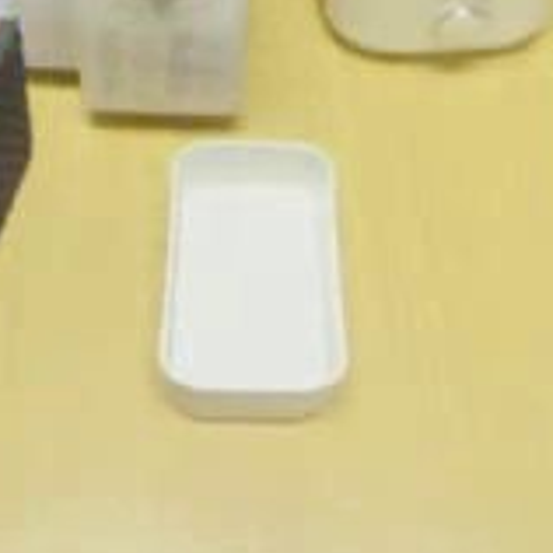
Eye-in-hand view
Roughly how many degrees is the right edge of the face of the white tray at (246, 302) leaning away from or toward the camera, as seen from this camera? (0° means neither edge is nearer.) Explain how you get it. Normal (right, down, forward): [0.01, -0.56, -0.83]
Result: 0 degrees.
